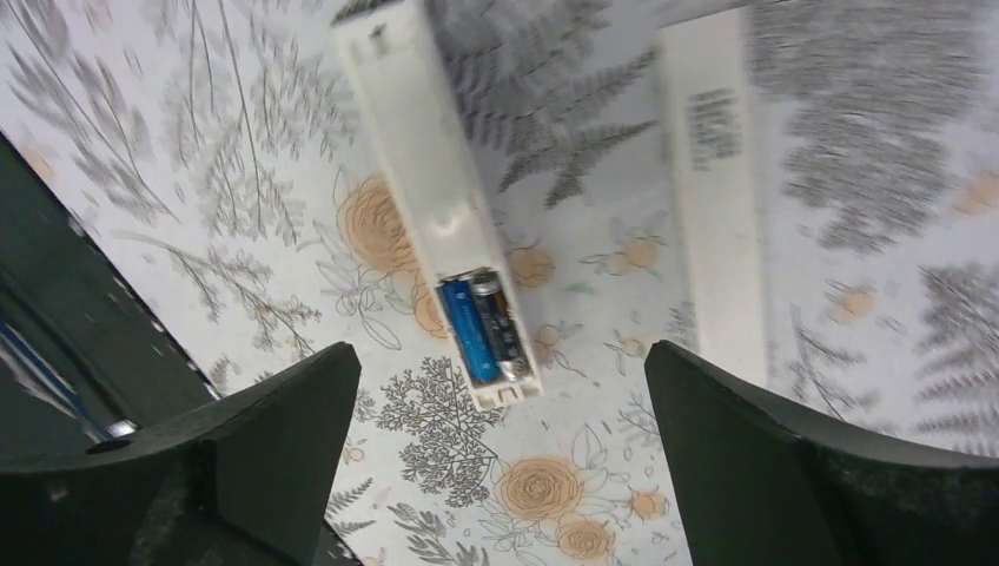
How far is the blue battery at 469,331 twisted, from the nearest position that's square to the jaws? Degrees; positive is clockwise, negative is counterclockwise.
-17
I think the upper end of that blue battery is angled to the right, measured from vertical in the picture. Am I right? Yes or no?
No
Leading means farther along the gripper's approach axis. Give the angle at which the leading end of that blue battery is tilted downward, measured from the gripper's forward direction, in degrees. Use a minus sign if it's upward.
-61
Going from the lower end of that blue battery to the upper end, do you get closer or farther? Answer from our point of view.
Closer
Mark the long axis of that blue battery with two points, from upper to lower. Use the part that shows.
452,280 and 487,383
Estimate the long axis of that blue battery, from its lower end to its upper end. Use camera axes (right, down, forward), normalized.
x=-0.27, y=-0.90, z=-0.33
